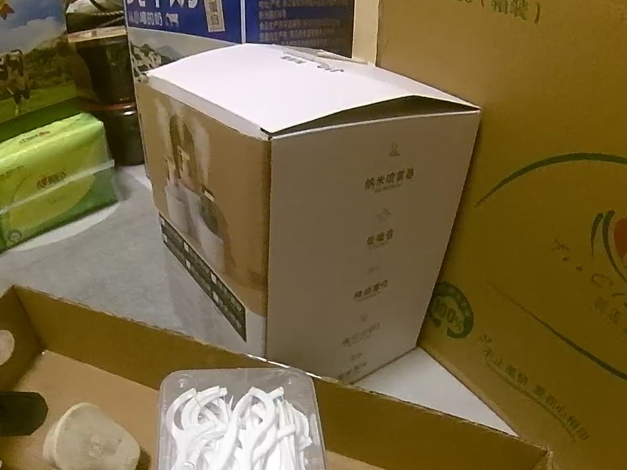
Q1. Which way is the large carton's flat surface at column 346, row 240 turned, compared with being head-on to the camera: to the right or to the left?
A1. To the right

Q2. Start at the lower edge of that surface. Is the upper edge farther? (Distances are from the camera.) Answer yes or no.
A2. No

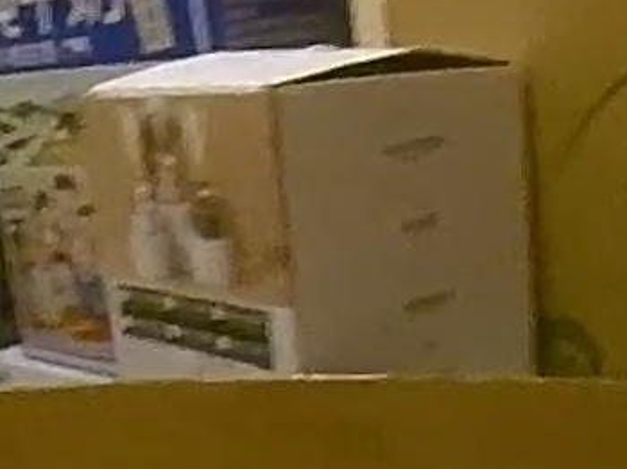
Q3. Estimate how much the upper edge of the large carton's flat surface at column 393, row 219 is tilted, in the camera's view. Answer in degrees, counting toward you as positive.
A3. 6

